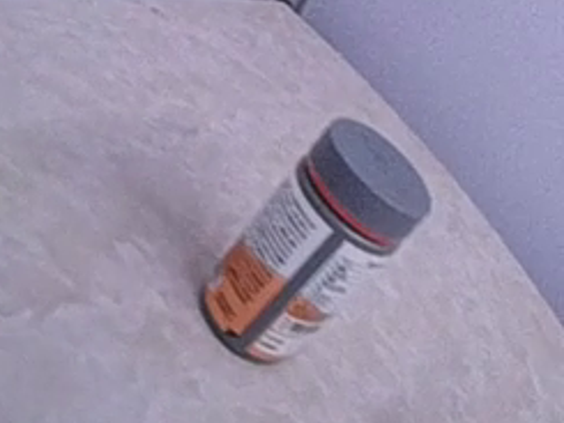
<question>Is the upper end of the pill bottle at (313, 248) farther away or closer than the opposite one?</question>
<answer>Closer</answer>
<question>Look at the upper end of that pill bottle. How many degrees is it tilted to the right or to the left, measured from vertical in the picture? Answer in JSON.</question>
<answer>{"direction": "right", "degrees": 40}</answer>
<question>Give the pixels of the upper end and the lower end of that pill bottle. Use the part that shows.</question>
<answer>(394, 147) and (229, 346)</answer>
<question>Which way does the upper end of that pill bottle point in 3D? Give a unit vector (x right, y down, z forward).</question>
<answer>(0.55, -0.69, -0.46)</answer>
